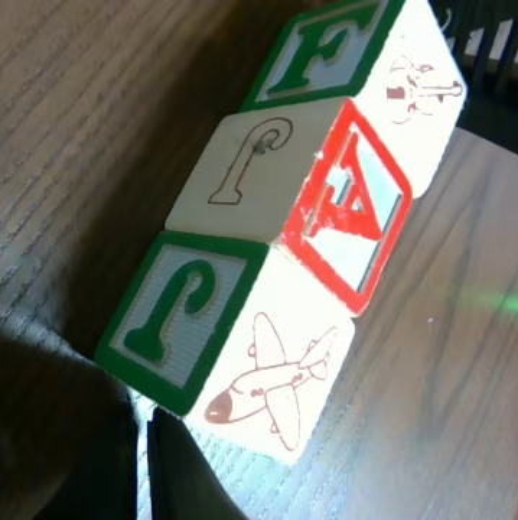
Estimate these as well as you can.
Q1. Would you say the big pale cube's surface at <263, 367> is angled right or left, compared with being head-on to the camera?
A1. Right.

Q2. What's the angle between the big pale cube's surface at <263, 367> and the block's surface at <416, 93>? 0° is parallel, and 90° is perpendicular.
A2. 1 degree.

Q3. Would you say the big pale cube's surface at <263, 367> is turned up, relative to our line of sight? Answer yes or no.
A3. No.

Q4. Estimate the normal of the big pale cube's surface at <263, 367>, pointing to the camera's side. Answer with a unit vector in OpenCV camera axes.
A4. x=0.73, y=0.14, z=-0.66

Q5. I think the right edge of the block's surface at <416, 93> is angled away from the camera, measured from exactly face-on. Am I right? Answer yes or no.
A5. Yes.

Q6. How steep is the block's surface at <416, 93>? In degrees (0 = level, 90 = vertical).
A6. 2 degrees.

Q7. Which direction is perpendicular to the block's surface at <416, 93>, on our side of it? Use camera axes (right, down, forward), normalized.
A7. x=0.73, y=0.16, z=-0.67

